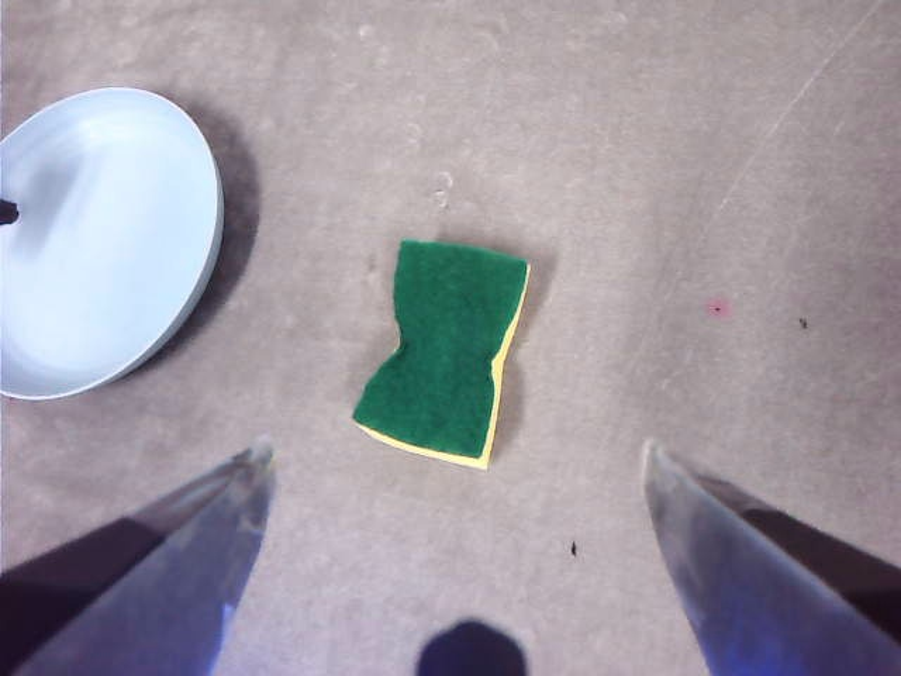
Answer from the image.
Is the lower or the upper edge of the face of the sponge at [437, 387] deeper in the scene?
Upper.
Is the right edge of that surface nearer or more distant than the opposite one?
Nearer.
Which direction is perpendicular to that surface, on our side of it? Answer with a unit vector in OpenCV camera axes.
x=-0.28, y=-0.31, z=-0.91
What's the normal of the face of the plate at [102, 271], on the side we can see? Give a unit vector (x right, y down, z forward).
x=-0.23, y=-0.25, z=-0.94
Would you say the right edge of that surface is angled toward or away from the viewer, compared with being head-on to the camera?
Toward.
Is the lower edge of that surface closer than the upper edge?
Yes.
